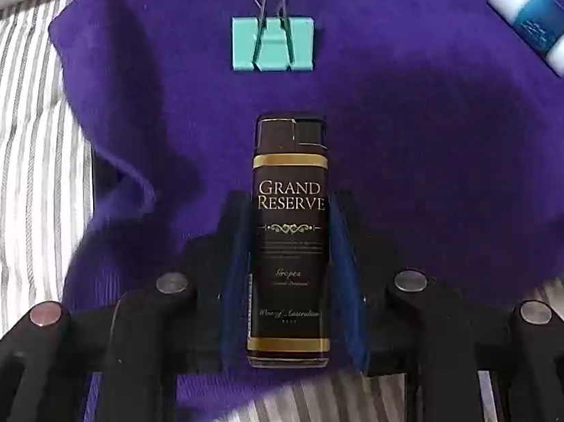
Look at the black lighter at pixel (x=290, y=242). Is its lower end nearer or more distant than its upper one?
nearer
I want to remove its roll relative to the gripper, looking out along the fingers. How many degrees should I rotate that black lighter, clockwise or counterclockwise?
0 degrees
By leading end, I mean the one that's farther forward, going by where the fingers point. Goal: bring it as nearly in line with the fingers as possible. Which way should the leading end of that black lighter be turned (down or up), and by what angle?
turn it down by 46 degrees
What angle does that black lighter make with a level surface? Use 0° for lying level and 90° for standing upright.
4 degrees
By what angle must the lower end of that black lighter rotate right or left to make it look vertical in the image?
0 degrees
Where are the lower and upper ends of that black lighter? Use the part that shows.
(x=290, y=369) and (x=291, y=114)
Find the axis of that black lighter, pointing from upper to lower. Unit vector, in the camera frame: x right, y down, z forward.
x=-0.01, y=0.97, z=-0.23
